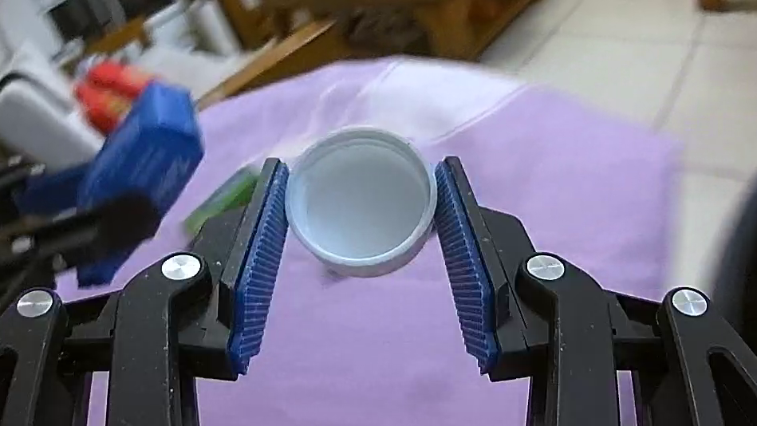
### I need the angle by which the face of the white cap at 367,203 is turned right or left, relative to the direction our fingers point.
left by 3 degrees

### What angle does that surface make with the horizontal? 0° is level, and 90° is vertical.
43 degrees

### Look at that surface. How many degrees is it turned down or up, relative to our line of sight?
up by 11 degrees

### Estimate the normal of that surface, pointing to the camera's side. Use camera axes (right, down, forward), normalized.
x=0.01, y=-0.16, z=-0.99

